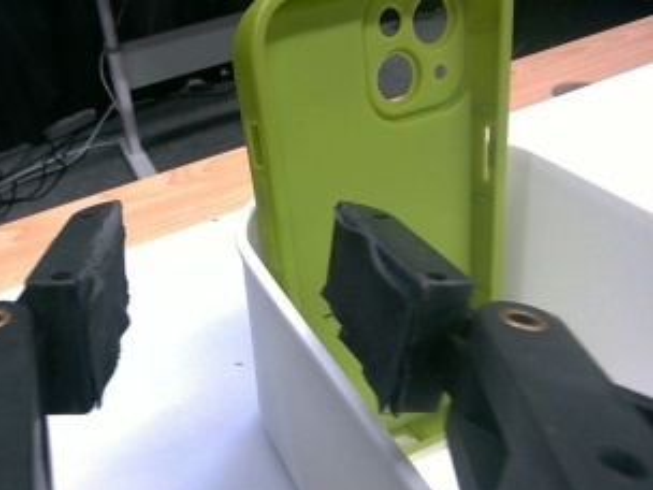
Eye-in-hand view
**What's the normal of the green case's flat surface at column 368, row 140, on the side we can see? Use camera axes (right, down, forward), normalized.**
(0.52, 0.27, -0.81)

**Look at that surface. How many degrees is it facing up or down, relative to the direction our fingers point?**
0°

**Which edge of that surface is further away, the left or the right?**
the right edge

